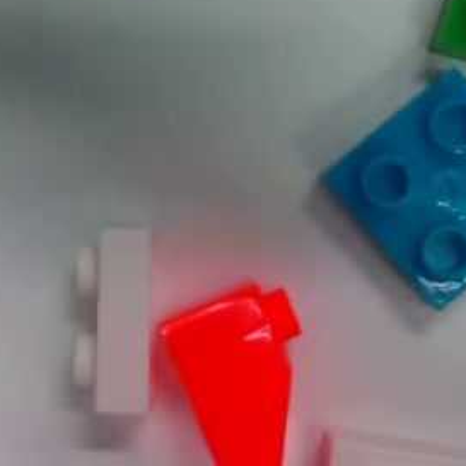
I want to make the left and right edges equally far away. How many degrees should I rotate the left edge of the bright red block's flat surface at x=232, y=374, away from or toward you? Turn it 3° away from me.
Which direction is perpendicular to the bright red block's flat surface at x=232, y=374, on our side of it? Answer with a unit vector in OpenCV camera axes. x=0.05, y=0.03, z=-1.00
